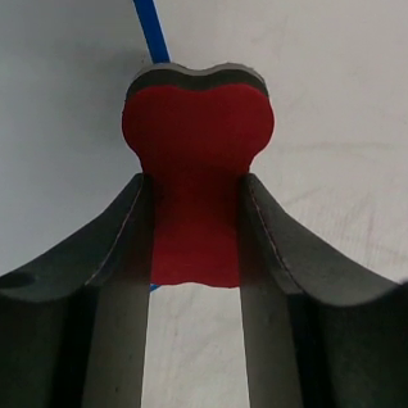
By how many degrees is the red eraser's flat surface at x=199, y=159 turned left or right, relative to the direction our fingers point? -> 3 deg right
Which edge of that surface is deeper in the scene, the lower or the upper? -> lower
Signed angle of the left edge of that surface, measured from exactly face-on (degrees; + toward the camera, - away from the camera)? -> 3
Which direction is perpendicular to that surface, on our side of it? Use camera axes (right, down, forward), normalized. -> (0.05, 0.53, -0.85)
